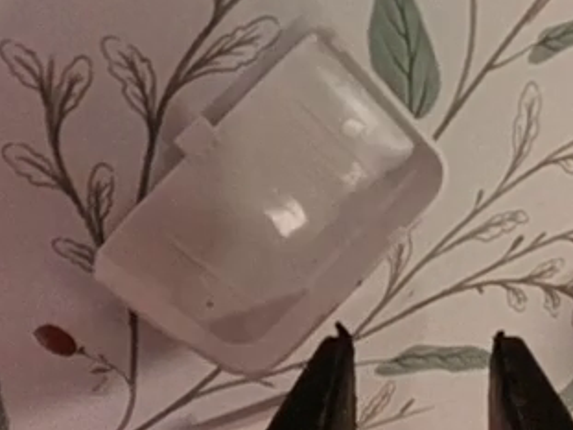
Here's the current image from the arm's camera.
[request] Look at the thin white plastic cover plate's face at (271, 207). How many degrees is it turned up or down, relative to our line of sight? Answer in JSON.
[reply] {"direction": "down", "degrees": 21}
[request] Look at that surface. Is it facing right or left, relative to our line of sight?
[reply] Right
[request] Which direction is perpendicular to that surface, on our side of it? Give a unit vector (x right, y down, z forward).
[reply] (0.26, 0.36, -0.89)
